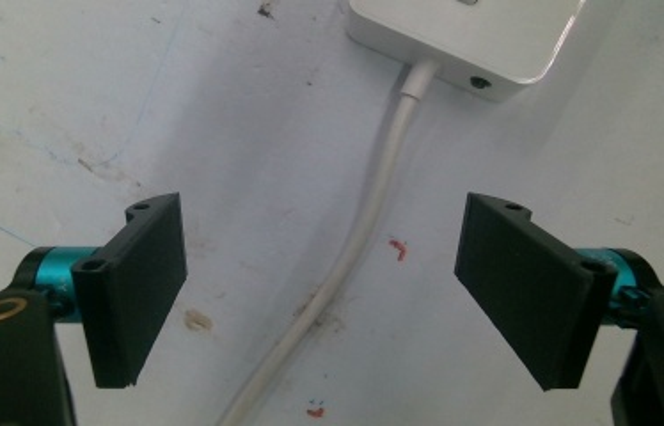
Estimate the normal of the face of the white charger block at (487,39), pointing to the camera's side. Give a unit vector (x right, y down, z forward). x=-0.02, y=0.05, z=-1.00
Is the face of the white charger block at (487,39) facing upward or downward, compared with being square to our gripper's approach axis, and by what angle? Up by 15 degrees.
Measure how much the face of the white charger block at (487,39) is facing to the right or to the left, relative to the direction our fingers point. Left by 8 degrees.
